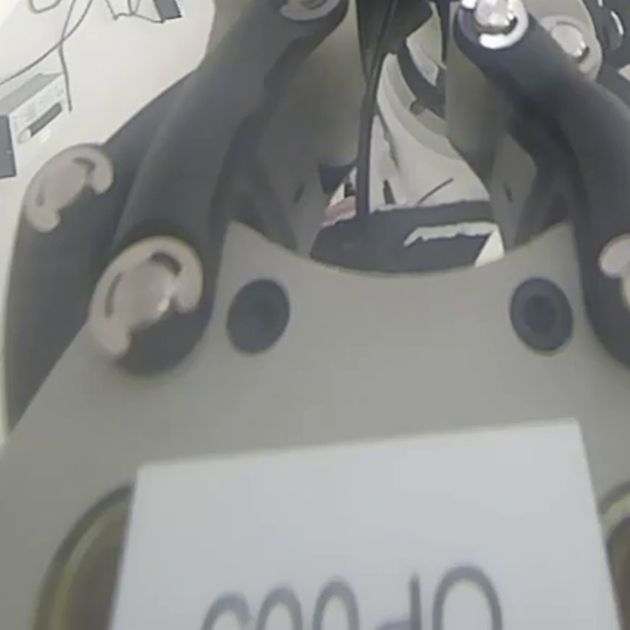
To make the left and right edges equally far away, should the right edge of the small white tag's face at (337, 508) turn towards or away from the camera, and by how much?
turn it away from the camera by 4°
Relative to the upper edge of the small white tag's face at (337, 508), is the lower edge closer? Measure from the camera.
yes
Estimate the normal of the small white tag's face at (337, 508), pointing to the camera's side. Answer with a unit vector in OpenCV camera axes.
x=-0.10, y=-0.40, z=-0.91
